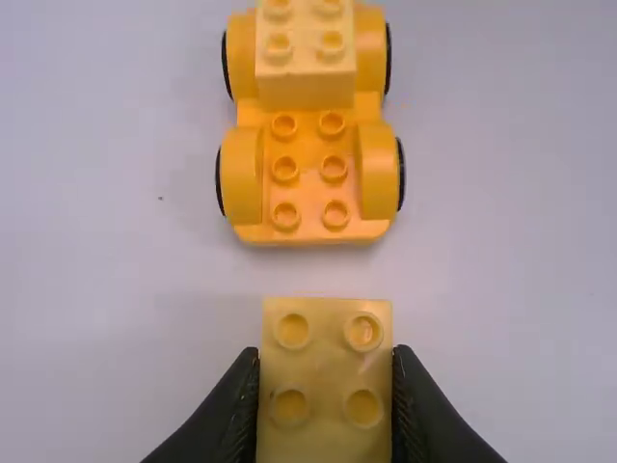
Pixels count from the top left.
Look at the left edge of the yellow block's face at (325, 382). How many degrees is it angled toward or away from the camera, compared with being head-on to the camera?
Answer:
0°
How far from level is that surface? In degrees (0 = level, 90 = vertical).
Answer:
1°
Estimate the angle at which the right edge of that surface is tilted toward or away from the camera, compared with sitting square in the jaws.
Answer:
1° toward
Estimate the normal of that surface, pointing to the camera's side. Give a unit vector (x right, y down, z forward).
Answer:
[-0.05, -0.27, -0.96]
